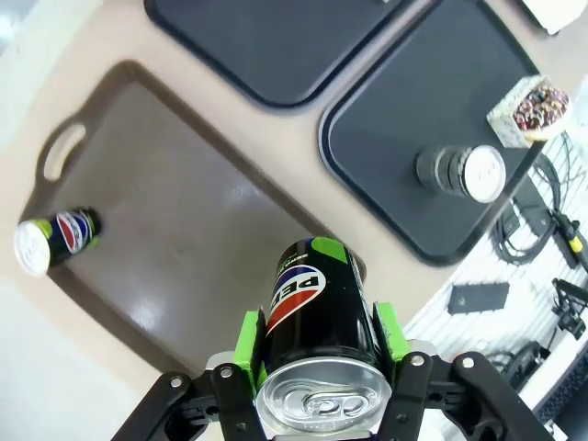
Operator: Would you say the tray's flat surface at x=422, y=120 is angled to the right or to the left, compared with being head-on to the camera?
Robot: to the right
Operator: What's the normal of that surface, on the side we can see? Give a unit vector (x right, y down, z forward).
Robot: x=0.09, y=0.20, z=-0.98
